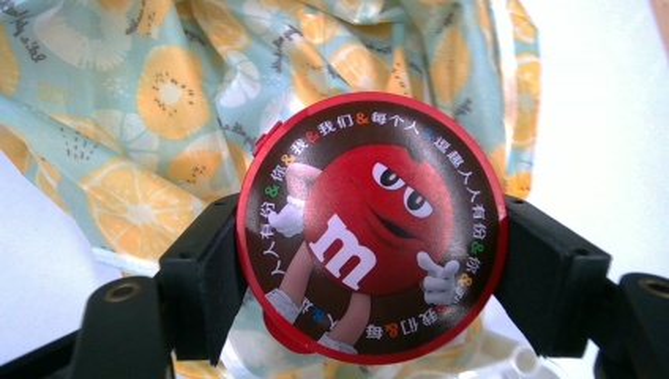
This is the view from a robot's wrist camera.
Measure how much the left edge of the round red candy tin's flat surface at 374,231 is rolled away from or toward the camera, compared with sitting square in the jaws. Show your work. Normal (right, down, forward): [0.01, 0.01, -1.00]
Line between the fingertips: [1.00, 0.01, 0.01]
Result: 0 degrees.
